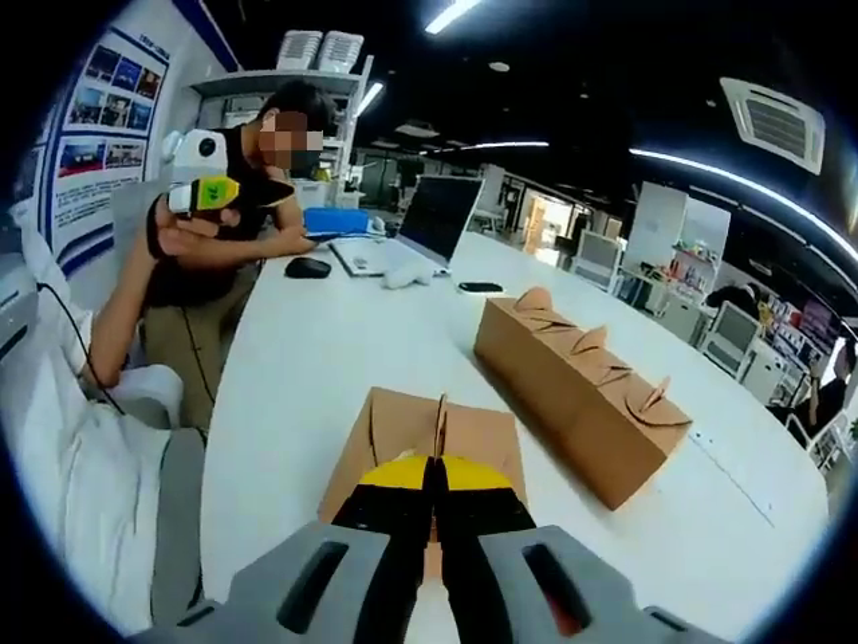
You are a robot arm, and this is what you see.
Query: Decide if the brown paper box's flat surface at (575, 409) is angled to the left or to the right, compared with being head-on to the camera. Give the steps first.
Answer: Normal (right, down, forward): x=-0.92, y=0.01, z=-0.40
Result: To the left
